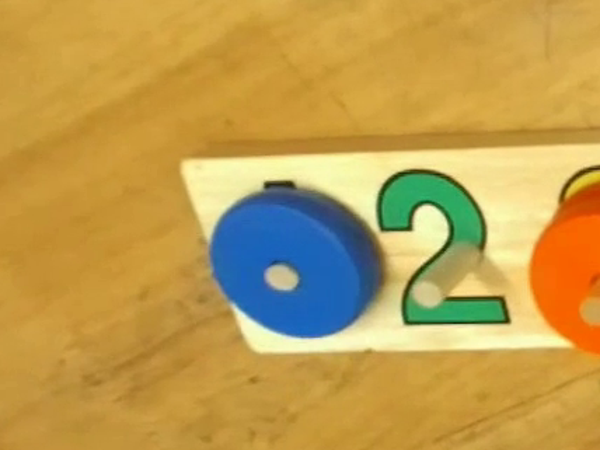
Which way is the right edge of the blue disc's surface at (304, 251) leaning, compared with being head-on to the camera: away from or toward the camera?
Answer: toward the camera
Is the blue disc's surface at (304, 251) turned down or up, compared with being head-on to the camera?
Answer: down
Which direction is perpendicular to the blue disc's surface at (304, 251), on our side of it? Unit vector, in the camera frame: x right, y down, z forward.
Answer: x=-0.51, y=0.38, z=-0.78
